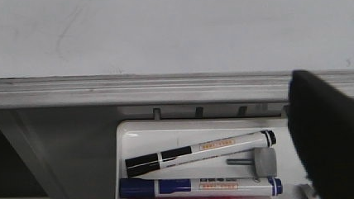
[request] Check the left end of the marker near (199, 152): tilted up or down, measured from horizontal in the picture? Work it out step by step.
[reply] Ends: left (126, 168); right (274, 135)
Result: Down.
